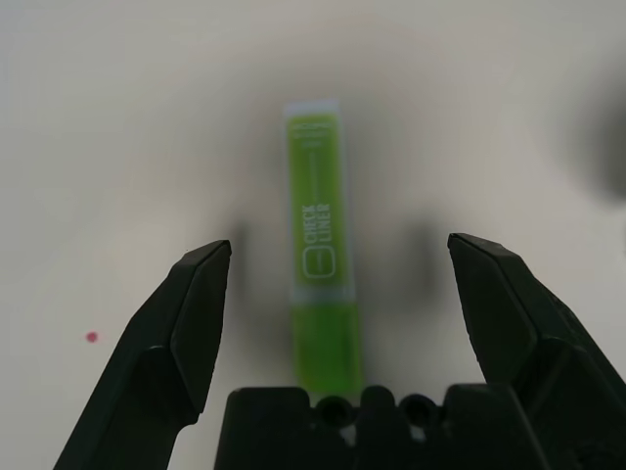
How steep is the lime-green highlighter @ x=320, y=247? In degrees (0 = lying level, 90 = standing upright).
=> 0°
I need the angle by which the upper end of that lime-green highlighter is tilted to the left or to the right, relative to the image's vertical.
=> 3° left
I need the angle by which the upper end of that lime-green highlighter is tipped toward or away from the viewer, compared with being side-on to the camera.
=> 2° away
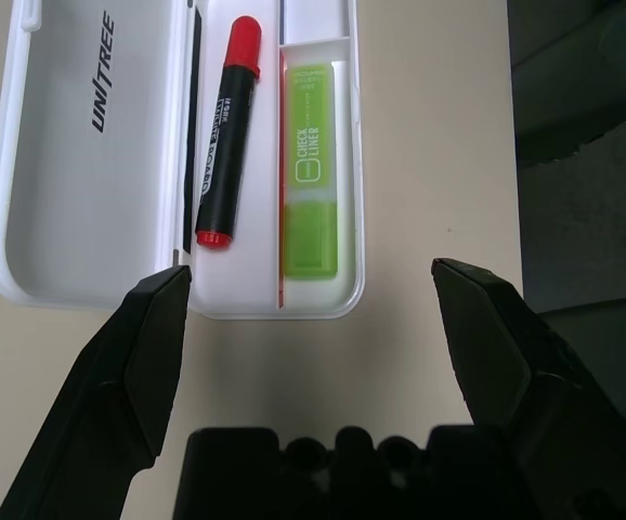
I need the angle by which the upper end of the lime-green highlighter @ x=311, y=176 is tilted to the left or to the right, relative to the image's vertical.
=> 0°
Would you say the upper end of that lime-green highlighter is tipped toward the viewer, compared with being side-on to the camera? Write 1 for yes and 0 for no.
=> 0
